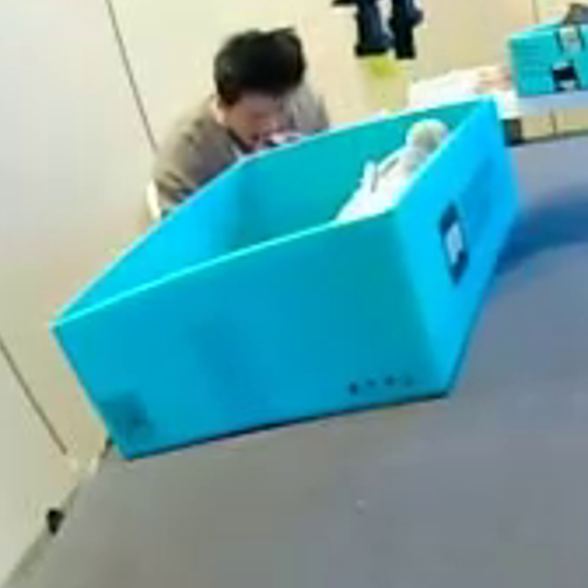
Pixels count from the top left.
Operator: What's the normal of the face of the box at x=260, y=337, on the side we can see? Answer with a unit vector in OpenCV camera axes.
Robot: (-0.33, 0.48, -0.81)
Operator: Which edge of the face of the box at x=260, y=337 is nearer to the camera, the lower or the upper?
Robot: upper
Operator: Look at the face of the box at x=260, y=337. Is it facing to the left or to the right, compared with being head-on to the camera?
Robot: left
